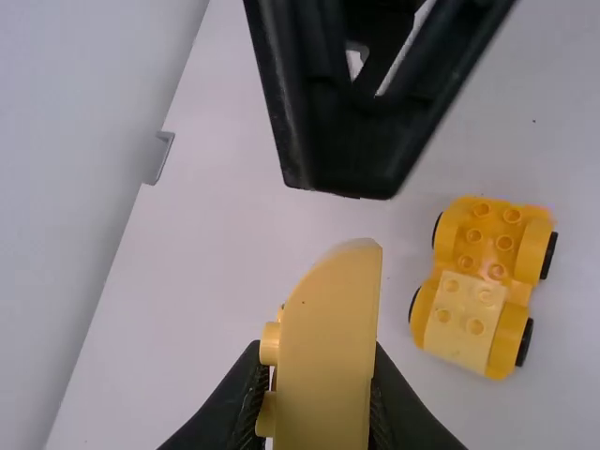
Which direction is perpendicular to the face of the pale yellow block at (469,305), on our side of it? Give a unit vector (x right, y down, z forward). [-0.49, -0.28, -0.82]
